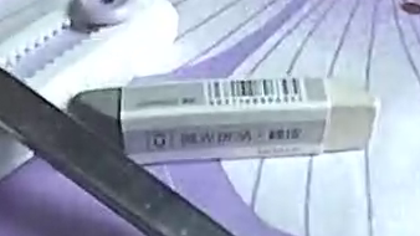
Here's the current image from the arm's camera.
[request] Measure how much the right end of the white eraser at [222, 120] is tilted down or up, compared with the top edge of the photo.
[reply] 0 degrees
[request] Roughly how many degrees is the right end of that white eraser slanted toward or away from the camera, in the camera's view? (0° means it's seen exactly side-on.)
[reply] away by 4 degrees
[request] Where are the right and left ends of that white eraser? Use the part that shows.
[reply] [375, 122] and [69, 124]
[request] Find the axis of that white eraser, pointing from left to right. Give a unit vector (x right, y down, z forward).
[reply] [1.00, 0.00, 0.05]
